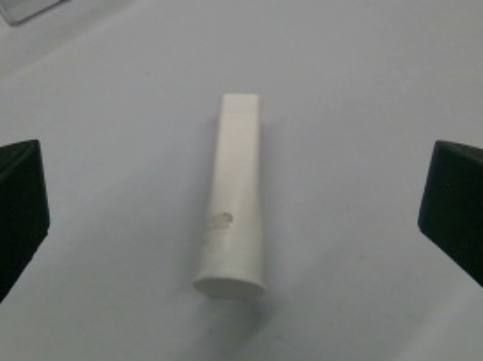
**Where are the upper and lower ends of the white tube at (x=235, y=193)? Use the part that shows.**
(x=239, y=93) and (x=230, y=298)

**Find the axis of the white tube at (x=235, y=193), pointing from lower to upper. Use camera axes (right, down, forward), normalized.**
[0.03, -0.85, 0.52]

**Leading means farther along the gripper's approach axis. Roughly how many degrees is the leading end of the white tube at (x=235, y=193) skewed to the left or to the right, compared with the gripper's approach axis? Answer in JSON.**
{"direction": "right", "degrees": 6}

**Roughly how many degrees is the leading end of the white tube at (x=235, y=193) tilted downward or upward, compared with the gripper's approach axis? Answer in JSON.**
{"direction": "up", "degrees": 37}

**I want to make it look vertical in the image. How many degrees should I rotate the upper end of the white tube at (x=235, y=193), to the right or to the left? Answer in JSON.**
{"turn": "left", "degrees": 2}

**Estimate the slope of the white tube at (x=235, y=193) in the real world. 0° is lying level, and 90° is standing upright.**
4 degrees

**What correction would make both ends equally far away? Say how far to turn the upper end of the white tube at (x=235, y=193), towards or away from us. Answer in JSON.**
{"turn": "towards", "degrees": 32}

